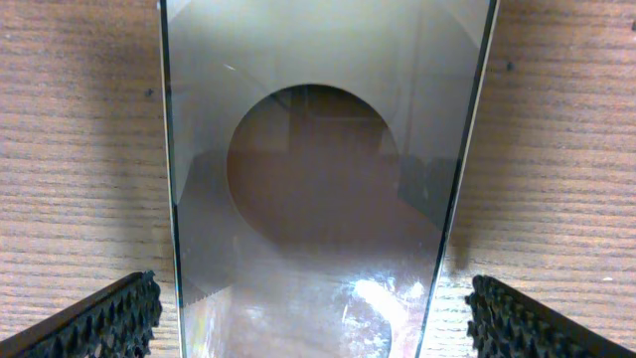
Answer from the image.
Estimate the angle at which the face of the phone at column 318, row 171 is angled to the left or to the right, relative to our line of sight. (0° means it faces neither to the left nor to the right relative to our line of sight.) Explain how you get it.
Normal (right, down, forward): (0.00, 0.30, -0.95)
Result: 0 degrees

